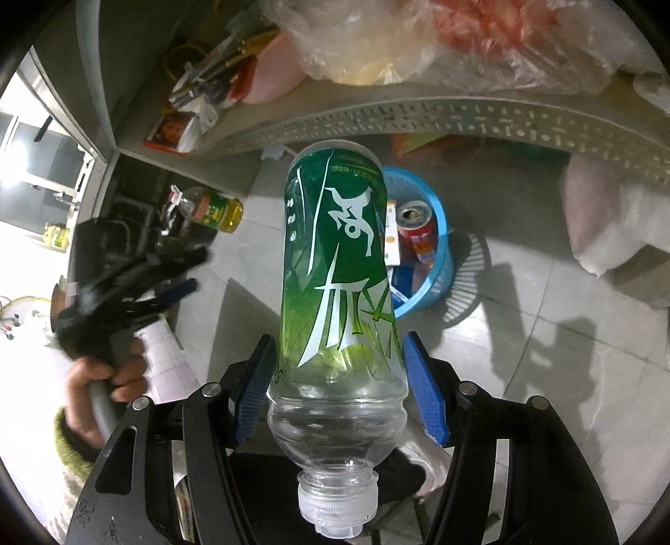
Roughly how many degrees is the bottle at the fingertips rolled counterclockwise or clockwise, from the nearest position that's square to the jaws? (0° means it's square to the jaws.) Counterclockwise by 2°.
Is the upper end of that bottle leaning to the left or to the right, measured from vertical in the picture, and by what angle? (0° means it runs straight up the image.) To the left by 1°.
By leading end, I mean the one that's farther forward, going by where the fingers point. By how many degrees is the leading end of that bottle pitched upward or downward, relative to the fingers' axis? Upward by 57°.
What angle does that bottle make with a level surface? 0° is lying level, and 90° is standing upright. 5°.
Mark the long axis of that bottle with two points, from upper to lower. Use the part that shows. 333,140 and 343,538
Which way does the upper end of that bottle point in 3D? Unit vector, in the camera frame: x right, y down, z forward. (-0.02, -0.94, 0.33)
